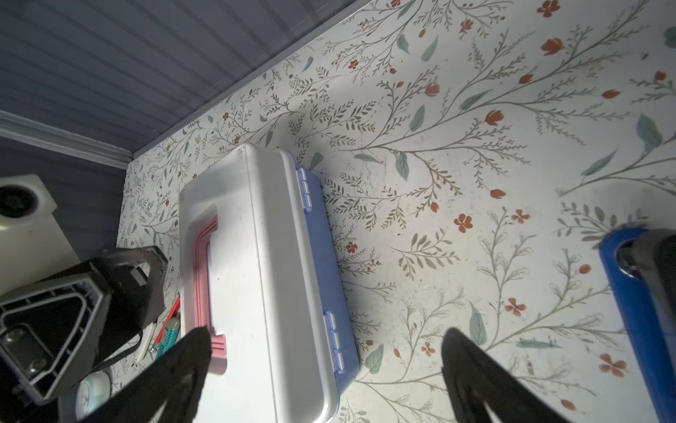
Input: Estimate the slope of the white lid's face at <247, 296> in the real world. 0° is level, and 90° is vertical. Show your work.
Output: Normal (right, down, forward): x=-0.49, y=-0.13, z=-0.86
Up: x=-0.49, y=-0.16, z=-0.86
Result: 1 degree
